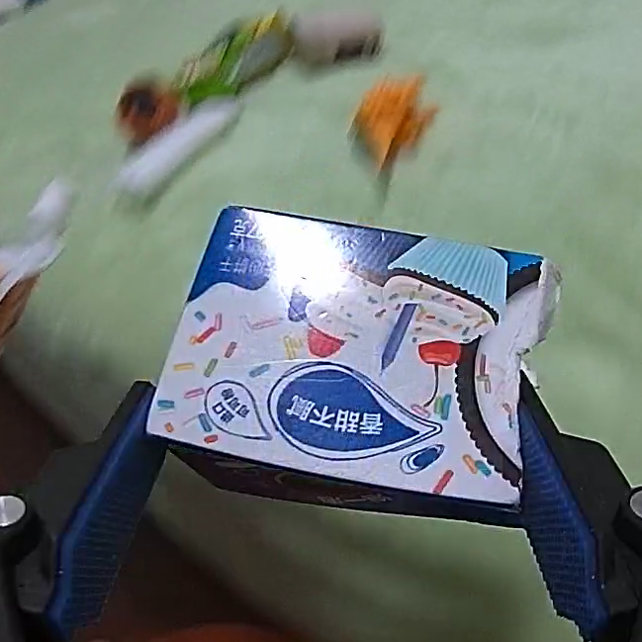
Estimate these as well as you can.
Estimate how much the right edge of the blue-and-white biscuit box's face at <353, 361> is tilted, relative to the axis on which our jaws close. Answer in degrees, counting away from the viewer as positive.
-3
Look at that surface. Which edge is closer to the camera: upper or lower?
Lower
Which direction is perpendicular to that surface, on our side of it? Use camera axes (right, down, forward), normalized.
[-0.06, -0.51, -0.86]
